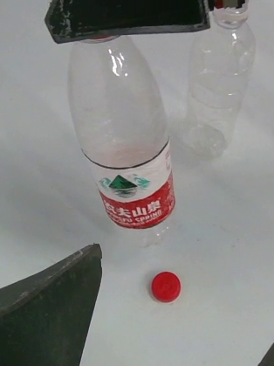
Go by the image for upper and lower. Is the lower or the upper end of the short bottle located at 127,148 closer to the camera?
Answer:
the upper end
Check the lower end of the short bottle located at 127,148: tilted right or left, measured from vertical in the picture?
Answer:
right
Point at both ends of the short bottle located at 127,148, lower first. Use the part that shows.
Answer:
148,245 and 103,38
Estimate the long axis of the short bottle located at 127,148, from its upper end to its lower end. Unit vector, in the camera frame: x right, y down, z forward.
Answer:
x=0.15, y=0.74, z=0.66
